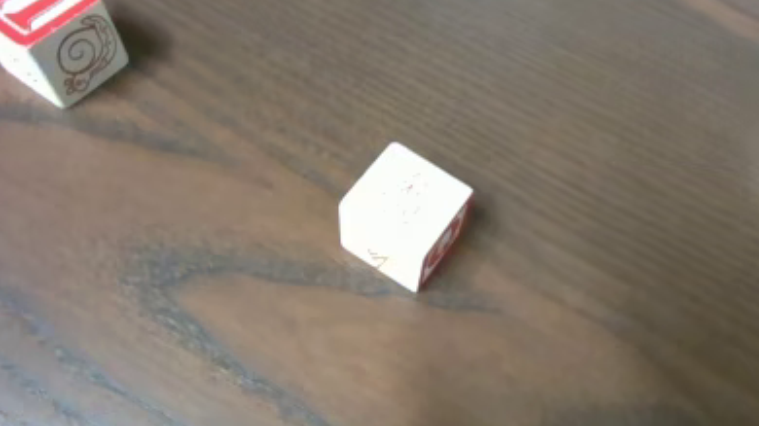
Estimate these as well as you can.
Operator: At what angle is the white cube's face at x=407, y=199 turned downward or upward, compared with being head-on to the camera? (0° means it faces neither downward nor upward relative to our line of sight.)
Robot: 27 deg up
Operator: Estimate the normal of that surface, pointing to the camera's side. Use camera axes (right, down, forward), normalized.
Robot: [0.01, -0.44, -0.90]
